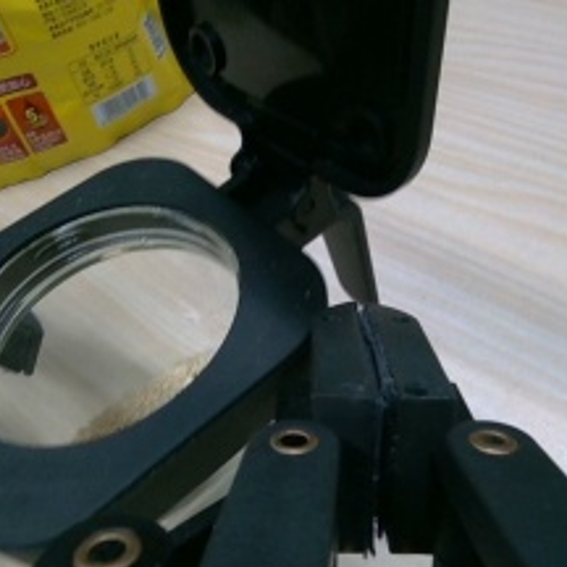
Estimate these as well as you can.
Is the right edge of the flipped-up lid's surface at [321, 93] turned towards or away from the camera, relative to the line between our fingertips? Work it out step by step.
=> Normal (right, down, forward): (-0.70, 0.55, -0.46)
Line between the fingertips: (1.00, 0.00, -0.04)
Result: Towards.
